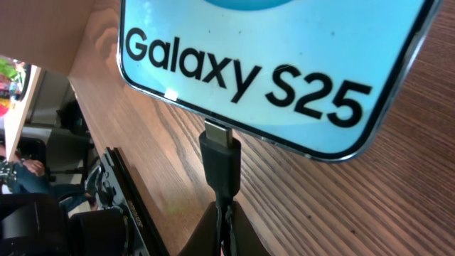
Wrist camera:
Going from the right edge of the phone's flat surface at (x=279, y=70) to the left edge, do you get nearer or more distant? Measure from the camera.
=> More distant.
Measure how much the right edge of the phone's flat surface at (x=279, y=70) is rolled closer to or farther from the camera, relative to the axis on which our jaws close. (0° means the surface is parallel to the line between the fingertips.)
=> Closer to the camera by 28°.
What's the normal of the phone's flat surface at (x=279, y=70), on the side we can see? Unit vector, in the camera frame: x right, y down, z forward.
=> (-0.46, 0.20, -0.86)
